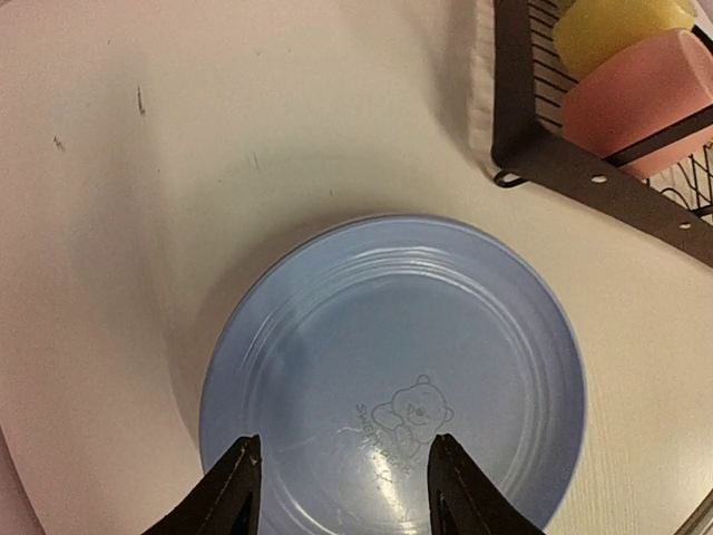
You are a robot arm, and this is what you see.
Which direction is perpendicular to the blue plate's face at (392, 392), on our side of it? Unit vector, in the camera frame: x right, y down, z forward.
(0.21, -0.16, -0.97)
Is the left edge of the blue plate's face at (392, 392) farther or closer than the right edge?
closer
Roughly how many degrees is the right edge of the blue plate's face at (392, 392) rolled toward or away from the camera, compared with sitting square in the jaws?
11° away from the camera
